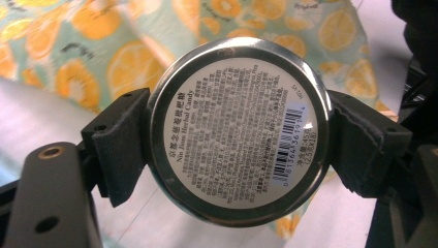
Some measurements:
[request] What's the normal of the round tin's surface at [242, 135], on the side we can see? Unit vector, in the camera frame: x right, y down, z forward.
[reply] [0.02, 0.10, -0.99]
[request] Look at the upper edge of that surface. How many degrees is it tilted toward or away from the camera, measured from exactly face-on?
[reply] 9 degrees toward.
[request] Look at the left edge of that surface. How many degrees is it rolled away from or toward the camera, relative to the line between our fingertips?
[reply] 1 degree toward.
